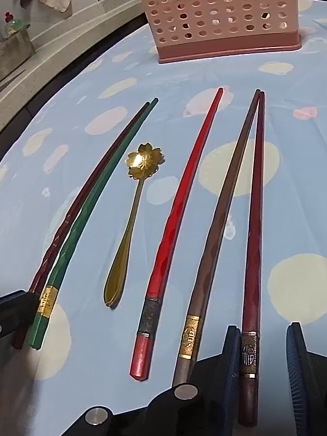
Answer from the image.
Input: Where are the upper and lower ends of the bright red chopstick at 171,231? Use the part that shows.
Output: 221,88 and 138,380
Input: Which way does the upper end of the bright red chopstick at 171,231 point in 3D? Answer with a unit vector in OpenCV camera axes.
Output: [0.25, -0.79, 0.55]
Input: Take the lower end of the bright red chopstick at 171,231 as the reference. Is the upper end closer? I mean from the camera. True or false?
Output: False
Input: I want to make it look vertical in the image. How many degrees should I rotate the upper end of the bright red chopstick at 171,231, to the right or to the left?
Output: Turn it 16° left
